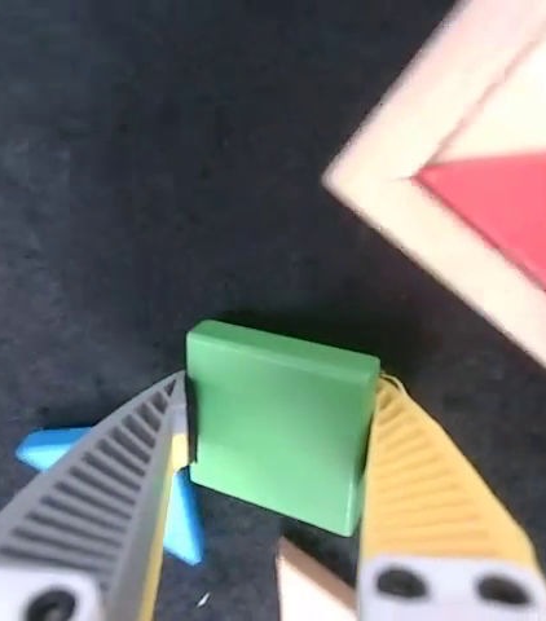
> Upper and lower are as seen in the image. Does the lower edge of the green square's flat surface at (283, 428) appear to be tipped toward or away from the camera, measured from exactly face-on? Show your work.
Normal (right, down, forward): (-0.30, 0.40, -0.87)
Result: away
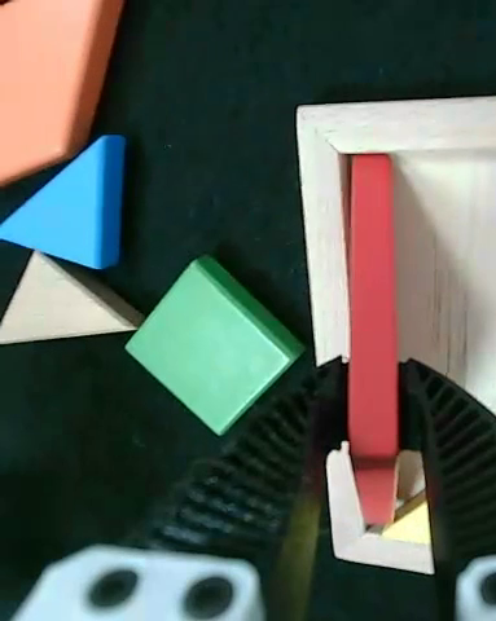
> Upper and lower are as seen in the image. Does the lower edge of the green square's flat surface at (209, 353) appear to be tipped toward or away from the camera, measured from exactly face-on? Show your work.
Normal (right, down, forward): (-0.44, 0.29, -0.85)
Result: away
